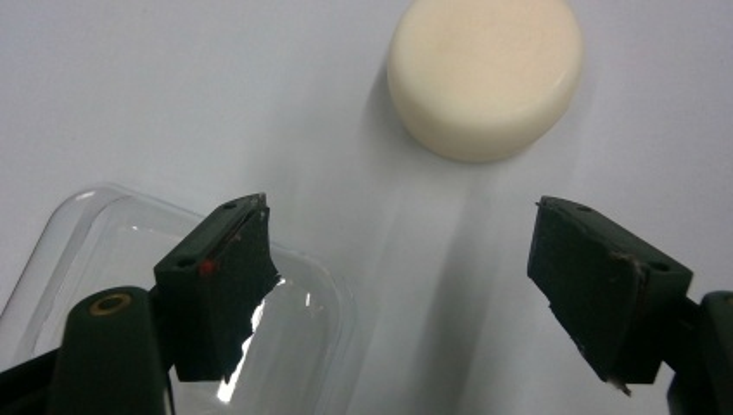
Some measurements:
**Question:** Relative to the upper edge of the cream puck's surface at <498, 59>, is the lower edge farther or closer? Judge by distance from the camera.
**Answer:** Closer

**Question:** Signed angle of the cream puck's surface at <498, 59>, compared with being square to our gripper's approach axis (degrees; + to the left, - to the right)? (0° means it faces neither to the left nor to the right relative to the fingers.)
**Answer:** 10

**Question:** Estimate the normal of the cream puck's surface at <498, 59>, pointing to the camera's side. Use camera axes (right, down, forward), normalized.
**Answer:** (-0.15, -0.20, -0.97)

